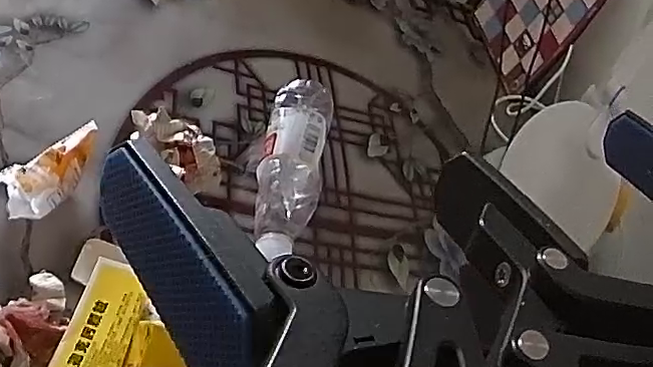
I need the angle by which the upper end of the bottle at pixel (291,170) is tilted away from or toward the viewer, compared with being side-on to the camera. 30 degrees away
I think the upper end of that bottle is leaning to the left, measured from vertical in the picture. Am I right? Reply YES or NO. NO
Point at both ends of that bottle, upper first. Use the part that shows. (304,79) and (272,259)
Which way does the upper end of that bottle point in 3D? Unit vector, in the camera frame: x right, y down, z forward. (0.09, -0.87, 0.48)
